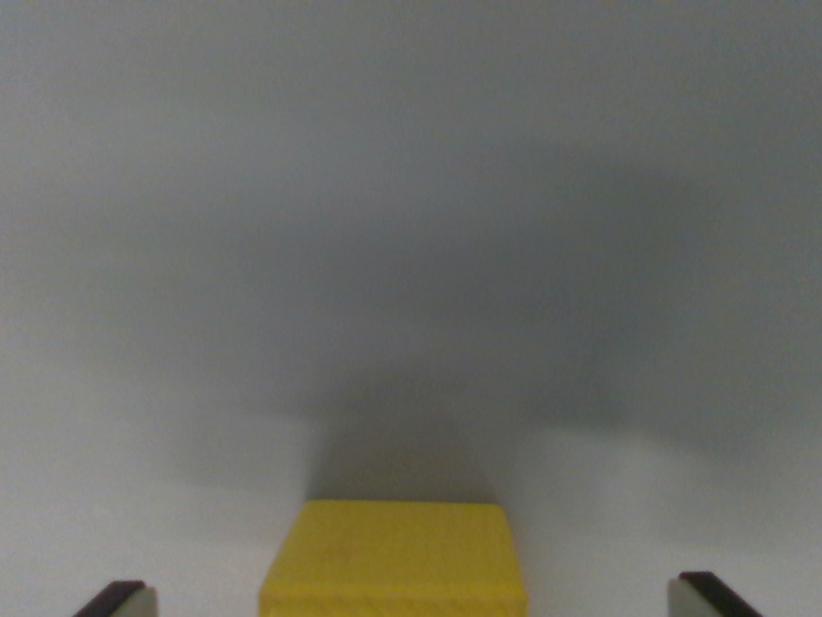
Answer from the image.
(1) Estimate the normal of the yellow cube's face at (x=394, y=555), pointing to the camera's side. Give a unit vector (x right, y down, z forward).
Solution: (0.04, -1.00, -0.09)
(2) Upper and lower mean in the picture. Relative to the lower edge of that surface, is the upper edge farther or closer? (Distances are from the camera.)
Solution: Farther
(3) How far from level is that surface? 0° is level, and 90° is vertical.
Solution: 90 degrees
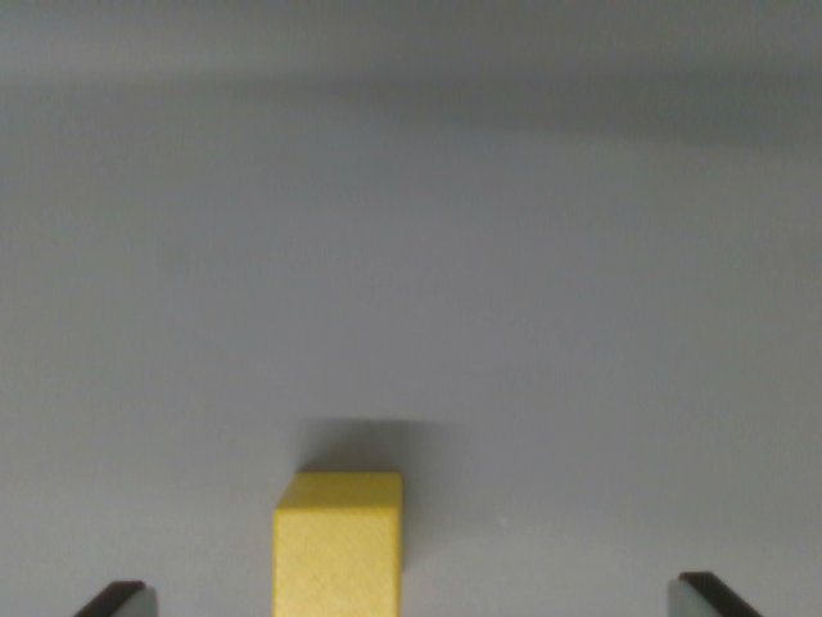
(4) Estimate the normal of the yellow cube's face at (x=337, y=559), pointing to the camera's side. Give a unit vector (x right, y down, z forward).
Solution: (0.06, 0.03, -1.00)
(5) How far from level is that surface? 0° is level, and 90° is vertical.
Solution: 5 degrees
